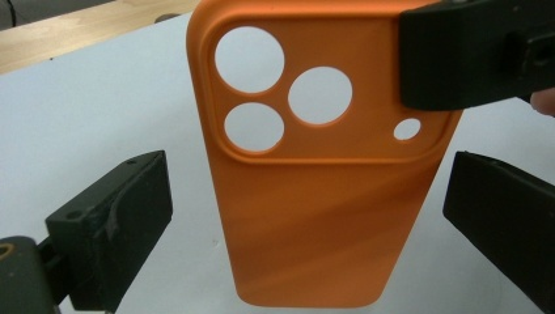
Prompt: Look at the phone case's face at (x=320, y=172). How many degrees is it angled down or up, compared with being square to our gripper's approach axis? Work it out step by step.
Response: Normal (right, down, forward): [-0.03, 0.61, -0.80]
Fingers: [0.00, -0.30, 0.95]
Result: 20° down

